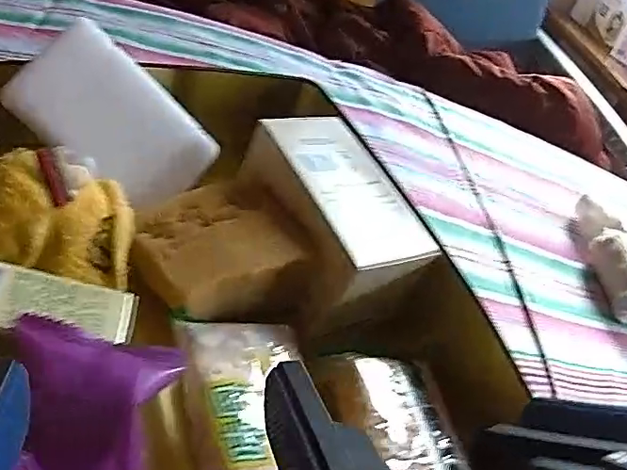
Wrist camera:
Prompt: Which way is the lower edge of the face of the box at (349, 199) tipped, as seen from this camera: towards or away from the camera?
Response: Towards

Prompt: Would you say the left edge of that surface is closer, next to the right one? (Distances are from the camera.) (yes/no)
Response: Yes

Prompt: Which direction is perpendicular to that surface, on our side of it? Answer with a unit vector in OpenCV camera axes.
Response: [0.38, -0.66, -0.65]

